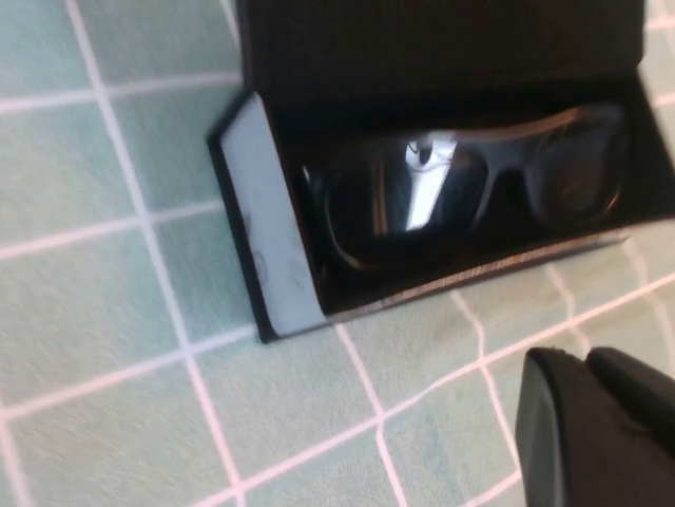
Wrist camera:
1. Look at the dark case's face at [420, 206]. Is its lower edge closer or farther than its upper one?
Closer
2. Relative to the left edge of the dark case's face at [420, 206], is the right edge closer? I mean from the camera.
No
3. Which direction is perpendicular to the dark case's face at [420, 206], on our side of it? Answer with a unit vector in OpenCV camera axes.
x=0.45, y=-0.09, z=-0.89
